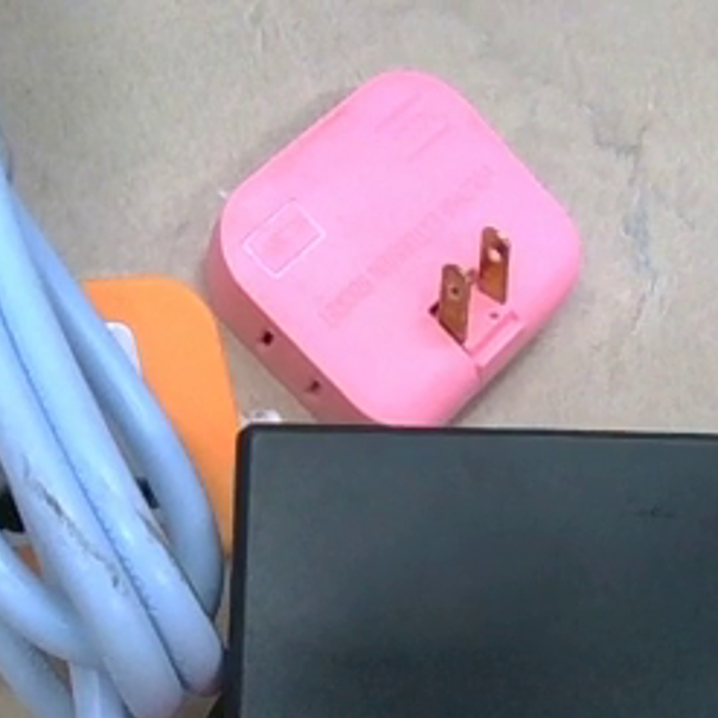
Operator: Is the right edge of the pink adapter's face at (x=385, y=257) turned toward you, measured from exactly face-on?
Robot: No
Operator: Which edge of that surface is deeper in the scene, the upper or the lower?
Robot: The upper edge
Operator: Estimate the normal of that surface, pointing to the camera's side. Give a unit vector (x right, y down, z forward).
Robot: x=0.29, y=-0.36, z=-0.89
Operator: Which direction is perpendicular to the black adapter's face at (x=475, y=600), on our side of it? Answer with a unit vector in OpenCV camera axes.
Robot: x=0.07, y=-0.46, z=-0.88
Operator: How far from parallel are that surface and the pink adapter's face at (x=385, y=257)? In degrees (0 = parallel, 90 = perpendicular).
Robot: 14°
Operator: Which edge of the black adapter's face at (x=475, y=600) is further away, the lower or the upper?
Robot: The upper edge
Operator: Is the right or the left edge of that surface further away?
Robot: The right edge
